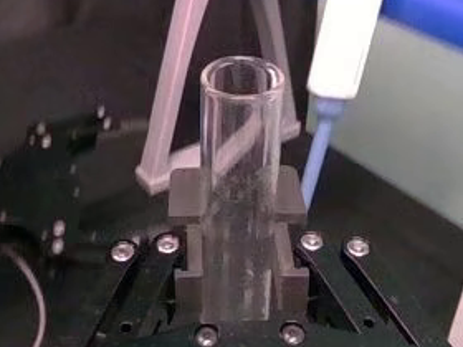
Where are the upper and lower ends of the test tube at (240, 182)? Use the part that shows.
(243, 56) and (237, 322)
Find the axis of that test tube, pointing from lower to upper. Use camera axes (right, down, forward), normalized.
(0.02, -0.87, -0.50)
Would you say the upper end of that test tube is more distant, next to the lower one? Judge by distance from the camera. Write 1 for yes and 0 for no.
0
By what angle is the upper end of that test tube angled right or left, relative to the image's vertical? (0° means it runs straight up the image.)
1° right.
